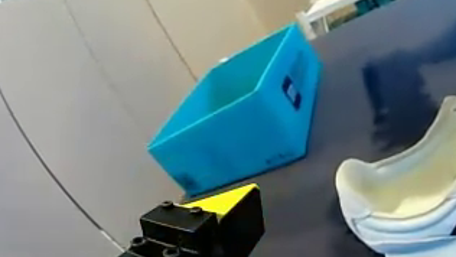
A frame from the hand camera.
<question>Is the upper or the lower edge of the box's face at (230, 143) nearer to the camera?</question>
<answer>Upper</answer>
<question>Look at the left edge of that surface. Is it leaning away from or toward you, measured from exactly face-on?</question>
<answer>Away</answer>
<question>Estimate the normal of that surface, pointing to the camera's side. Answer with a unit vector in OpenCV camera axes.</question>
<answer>x=-0.30, y=0.59, z=-0.74</answer>
